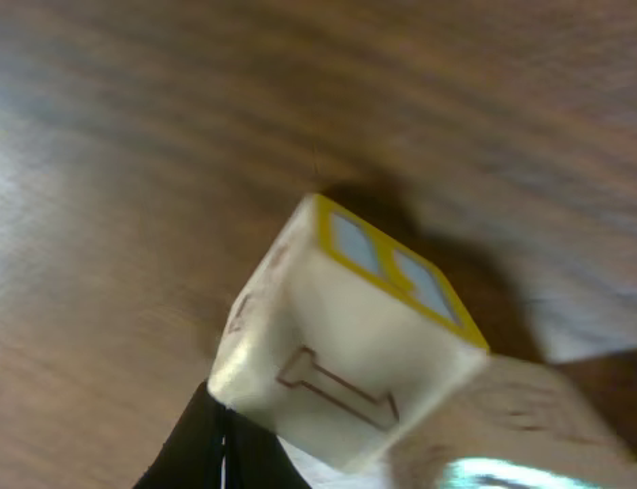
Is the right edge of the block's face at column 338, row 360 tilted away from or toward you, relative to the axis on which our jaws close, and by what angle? 7° toward
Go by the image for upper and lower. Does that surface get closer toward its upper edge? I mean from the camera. yes
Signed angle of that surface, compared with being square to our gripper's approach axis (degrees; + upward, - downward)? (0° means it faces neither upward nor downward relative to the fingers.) 9
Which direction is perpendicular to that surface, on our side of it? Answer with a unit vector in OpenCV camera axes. [0.09, 0.27, -0.96]
